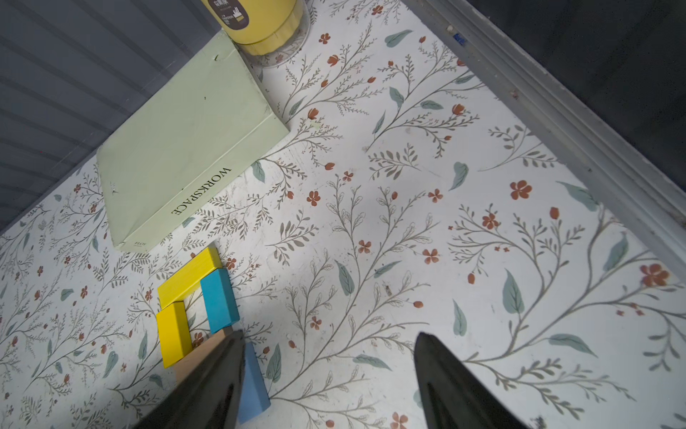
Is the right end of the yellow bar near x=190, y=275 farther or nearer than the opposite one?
Nearer.
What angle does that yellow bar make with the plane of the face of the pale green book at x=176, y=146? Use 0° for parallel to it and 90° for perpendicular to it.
0°.
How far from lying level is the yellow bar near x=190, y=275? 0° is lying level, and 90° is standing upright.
0°.
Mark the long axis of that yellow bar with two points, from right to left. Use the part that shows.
x=218, y=251 and x=158, y=304
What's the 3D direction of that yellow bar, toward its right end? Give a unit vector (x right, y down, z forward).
(0.79, -0.61, -0.09)
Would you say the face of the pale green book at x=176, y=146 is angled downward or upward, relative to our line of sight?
Upward.
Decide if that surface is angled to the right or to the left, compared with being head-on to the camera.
To the left.
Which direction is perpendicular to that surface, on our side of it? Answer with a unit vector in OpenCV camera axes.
(-0.28, -0.21, -0.94)
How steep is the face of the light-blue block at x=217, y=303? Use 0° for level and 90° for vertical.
1°.
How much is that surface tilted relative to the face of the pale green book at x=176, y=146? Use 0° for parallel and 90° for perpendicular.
1°.
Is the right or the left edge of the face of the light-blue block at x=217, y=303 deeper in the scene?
The left edge.
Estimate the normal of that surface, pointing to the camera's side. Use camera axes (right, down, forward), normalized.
(-0.29, -0.22, -0.93)
